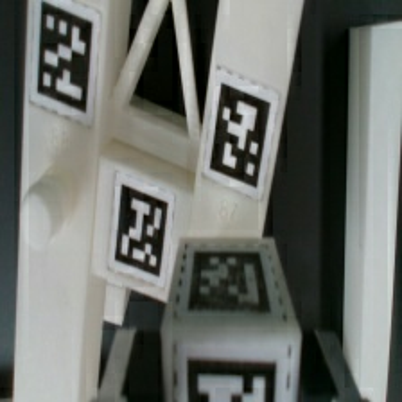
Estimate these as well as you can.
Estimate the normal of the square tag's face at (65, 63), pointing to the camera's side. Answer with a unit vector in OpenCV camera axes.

[-0.01, 0.27, -0.96]

